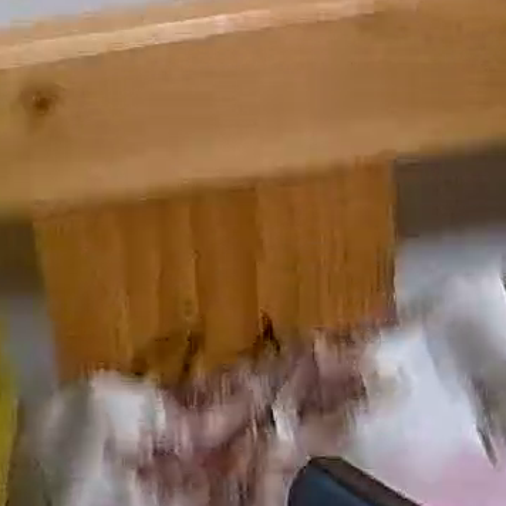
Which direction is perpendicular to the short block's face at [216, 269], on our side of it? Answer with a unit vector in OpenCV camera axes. [0.10, 0.38, -0.92]
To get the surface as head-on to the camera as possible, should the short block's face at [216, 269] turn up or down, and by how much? Turn it 23 degrees up.
